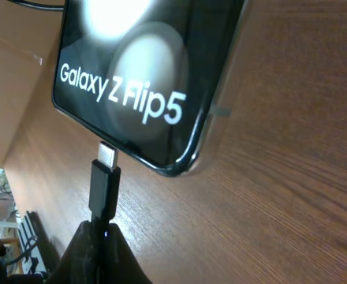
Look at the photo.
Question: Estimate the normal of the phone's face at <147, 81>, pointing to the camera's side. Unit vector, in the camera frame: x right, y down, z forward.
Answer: [-0.60, -0.02, -0.80]

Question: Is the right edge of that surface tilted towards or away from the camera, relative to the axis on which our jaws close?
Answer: Towards the camera

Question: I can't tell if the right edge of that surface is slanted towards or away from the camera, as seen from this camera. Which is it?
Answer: Towards the camera

